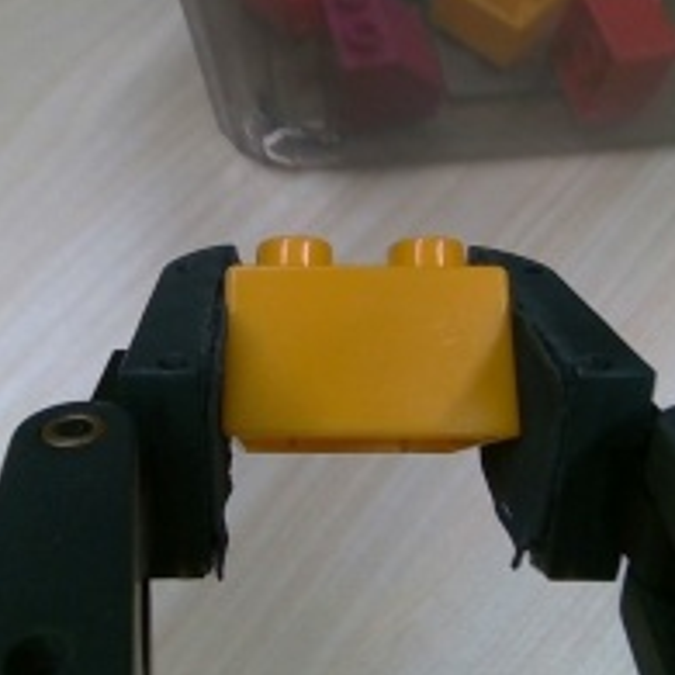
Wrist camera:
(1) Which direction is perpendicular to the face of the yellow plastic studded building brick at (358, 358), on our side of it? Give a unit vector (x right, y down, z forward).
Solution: (0.01, -0.20, -0.98)
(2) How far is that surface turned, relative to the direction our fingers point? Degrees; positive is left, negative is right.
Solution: 4
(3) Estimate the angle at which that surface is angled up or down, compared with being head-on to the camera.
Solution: 10 deg up
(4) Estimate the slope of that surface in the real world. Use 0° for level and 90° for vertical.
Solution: 9 deg
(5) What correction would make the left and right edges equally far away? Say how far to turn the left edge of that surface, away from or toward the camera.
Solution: turn it 2 deg away from the camera
